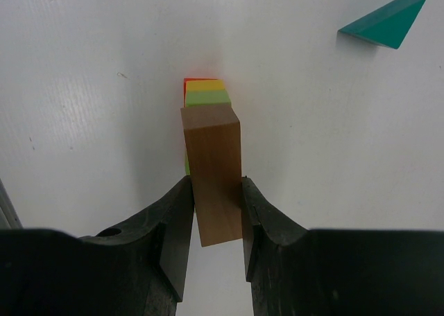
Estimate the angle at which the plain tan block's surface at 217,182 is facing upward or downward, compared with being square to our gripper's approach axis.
Upward by 20°
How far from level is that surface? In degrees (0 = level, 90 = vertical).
2°
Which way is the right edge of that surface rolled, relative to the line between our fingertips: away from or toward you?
Away from me
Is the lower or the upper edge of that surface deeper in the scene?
The lower edge
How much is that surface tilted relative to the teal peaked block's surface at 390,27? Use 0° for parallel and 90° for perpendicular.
4°
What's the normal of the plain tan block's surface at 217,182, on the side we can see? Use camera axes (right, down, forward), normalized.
x=0.12, y=0.52, z=-0.84
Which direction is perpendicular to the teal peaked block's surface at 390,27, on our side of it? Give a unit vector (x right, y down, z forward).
x=0.07, y=0.49, z=-0.87
